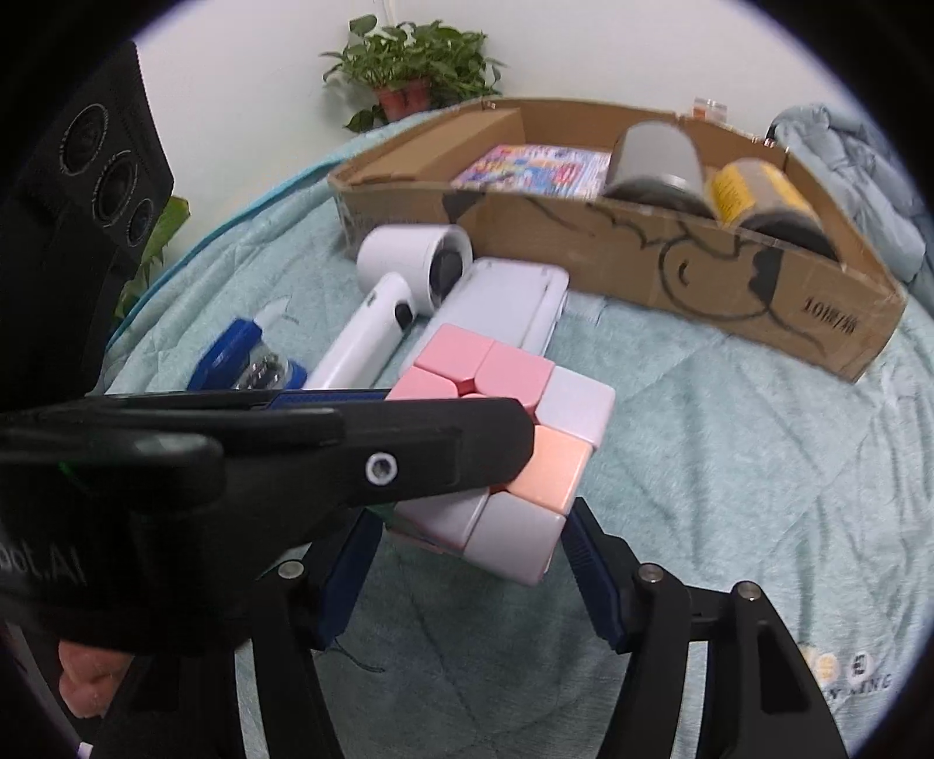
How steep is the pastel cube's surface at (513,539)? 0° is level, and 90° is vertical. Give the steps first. Normal (right, down, forward): [-0.07, -0.33, -0.94]
Up: [-0.16, -0.63, -0.76]
Result: 21°
